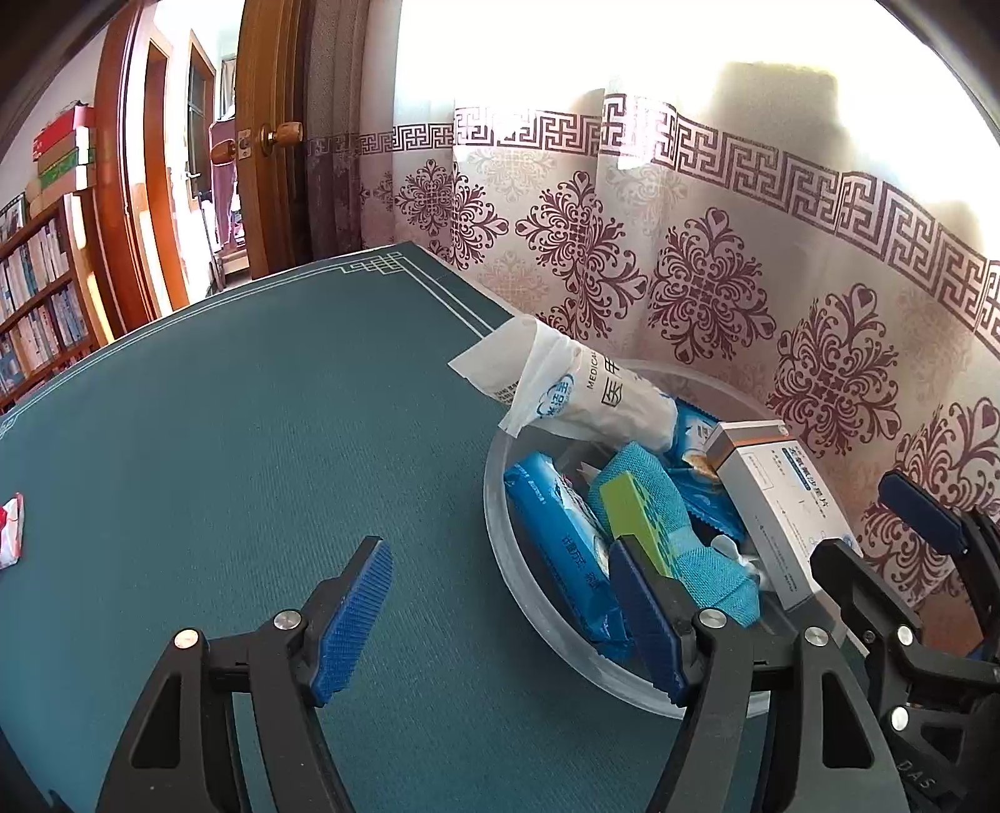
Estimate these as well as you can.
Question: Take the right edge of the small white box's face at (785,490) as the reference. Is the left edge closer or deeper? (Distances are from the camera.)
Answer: Closer.

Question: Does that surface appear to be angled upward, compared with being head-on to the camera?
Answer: Yes.

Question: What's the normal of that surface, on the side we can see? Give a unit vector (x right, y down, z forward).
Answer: [0.13, -0.71, -0.69]

